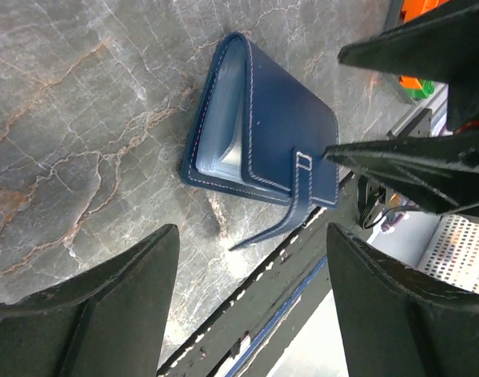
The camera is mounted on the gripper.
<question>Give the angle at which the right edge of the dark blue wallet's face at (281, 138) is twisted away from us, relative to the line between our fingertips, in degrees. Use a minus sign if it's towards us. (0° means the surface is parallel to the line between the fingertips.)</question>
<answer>51</answer>
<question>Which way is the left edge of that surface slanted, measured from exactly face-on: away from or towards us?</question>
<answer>towards</answer>
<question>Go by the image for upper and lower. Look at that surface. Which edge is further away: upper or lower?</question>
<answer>upper</answer>
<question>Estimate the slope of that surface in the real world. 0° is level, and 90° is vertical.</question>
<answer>22 degrees</answer>
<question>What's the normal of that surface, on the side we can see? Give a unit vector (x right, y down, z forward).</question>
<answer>[0.74, -0.12, -0.66]</answer>
